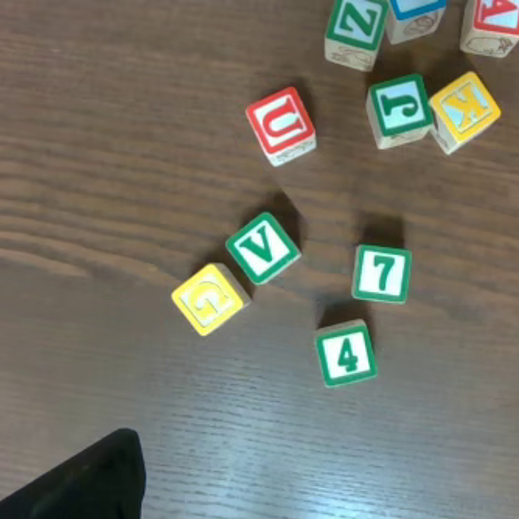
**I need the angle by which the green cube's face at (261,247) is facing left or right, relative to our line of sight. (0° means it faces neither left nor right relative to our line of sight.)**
left by 8 degrees

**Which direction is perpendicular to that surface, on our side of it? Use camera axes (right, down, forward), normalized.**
(-0.15, -0.01, -0.99)

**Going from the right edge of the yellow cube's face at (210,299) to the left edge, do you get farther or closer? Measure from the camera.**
farther

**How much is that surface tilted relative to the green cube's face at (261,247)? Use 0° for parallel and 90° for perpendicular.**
2 degrees

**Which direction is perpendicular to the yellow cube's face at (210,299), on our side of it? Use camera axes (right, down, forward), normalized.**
(-0.13, 0.00, -0.99)

